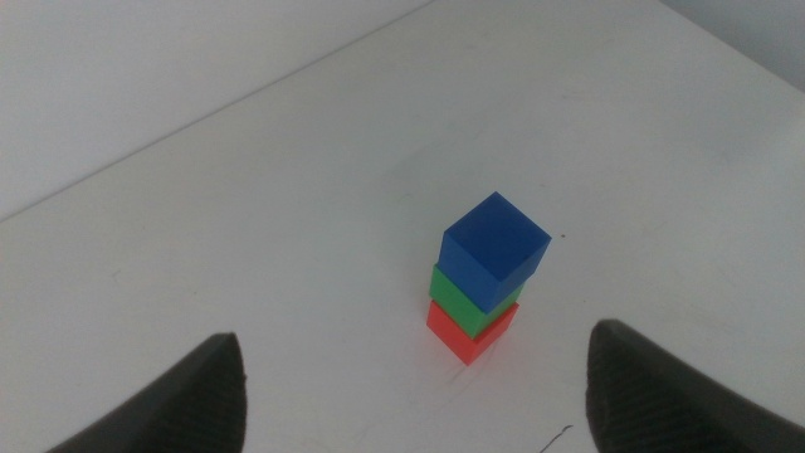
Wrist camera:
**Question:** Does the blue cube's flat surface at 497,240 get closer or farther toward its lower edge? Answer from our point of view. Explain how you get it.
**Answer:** Normal (right, down, forward): [-0.02, -0.38, -0.93]
Result: closer

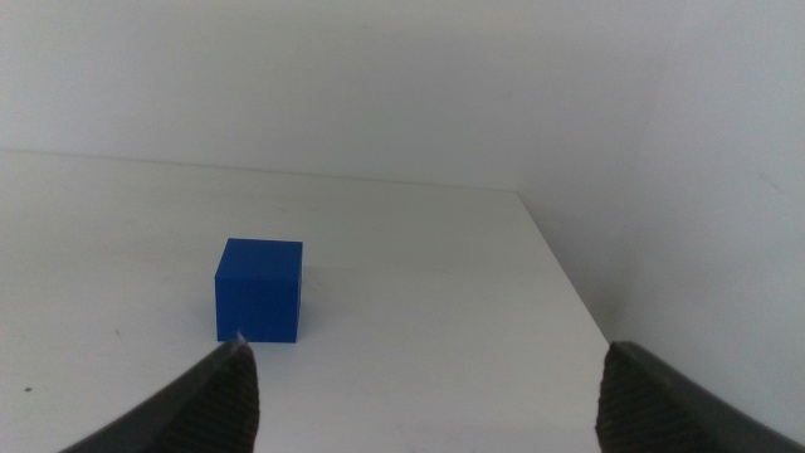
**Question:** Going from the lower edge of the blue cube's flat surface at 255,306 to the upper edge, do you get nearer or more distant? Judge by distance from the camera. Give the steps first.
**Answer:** Normal (right, down, forward): [0.09, 0.46, -0.88]
Result: nearer

